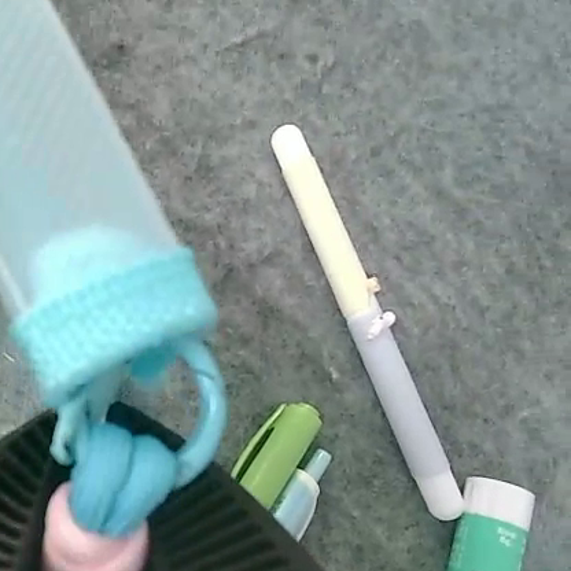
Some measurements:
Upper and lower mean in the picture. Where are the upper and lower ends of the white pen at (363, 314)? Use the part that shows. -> (282, 126) and (452, 519)
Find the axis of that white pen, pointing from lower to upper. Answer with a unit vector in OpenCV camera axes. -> [-0.37, -0.92, 0.14]
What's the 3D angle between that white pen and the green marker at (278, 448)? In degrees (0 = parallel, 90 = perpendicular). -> 59°
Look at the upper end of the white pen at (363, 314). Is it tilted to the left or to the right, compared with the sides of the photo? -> to the left
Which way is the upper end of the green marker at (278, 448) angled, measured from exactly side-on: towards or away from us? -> away from us
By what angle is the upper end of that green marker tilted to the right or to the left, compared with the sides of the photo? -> 35° to the right
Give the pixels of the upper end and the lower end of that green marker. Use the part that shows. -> (309, 404) and (247, 492)
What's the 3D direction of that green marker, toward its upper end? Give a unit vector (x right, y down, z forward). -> [0.54, -0.72, 0.43]
